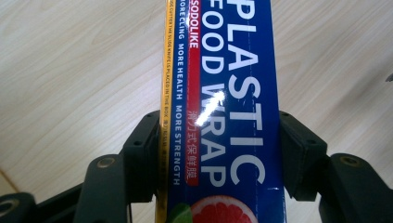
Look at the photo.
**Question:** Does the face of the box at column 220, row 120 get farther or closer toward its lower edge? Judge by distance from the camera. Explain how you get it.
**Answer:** Normal (right, down, forward): (0.05, -0.24, -0.97)
Result: closer

